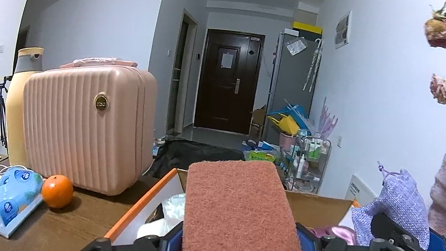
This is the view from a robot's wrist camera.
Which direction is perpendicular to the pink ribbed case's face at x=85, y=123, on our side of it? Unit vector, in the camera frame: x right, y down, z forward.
(-0.10, 0.16, -0.98)
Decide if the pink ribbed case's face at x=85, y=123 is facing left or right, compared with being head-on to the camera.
left
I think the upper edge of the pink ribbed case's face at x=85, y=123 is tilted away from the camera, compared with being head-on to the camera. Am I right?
no
